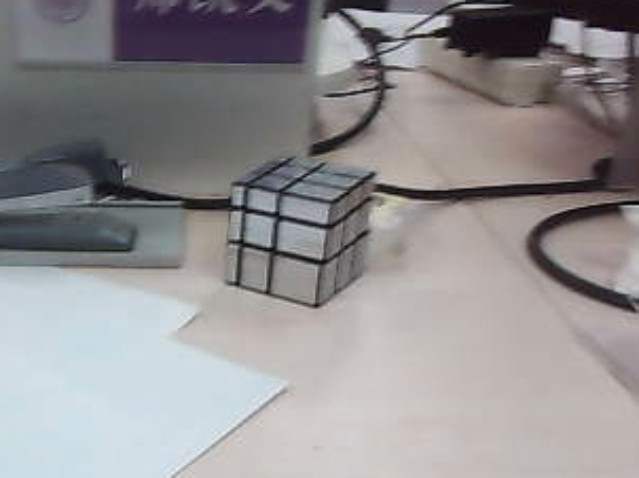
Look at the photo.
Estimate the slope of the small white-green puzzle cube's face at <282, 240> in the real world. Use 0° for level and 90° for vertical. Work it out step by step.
Normal (right, down, forward): x=-0.41, y=0.27, z=-0.87
Up: x=0.08, y=-0.93, z=-0.37
Result: 88°
